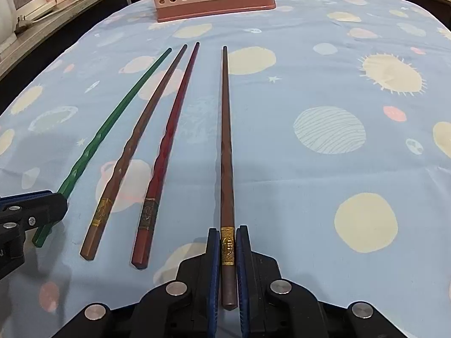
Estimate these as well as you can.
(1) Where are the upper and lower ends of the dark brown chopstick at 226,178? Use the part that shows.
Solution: 224,46 and 229,310
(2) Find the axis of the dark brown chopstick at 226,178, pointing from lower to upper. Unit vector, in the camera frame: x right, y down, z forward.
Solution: [-0.01, -0.77, 0.64]
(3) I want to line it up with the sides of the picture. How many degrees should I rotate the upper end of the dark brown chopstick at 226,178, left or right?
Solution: turn it 1 degree right
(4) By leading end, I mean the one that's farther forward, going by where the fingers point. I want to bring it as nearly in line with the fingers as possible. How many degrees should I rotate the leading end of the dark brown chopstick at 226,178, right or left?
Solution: turn it 2 degrees right
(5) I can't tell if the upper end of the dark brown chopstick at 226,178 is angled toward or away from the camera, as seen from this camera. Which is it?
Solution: away from the camera
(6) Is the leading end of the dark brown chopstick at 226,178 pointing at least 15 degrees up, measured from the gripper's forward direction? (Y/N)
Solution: Y
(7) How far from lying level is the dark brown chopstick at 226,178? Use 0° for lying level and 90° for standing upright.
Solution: 1 degree
